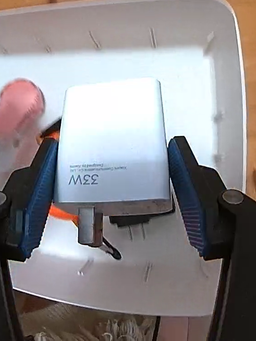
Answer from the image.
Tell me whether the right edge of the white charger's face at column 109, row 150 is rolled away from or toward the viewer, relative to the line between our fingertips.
Toward.
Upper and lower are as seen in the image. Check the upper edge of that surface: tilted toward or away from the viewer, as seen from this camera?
Away.
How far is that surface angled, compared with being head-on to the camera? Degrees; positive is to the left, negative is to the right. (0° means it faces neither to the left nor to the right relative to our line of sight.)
10
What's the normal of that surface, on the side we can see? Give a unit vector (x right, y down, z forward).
(-0.11, -0.26, -0.96)
